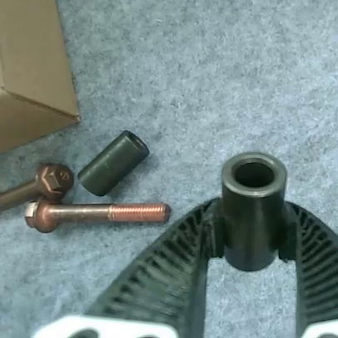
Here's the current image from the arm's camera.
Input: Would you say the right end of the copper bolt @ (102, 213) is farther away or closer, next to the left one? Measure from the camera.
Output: Closer.
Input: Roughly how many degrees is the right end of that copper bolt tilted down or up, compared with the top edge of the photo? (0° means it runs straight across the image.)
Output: Up by 1°.
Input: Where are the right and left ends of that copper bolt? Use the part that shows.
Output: (170, 213) and (25, 214)
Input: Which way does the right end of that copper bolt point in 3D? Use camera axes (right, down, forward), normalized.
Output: [0.93, -0.01, -0.36]
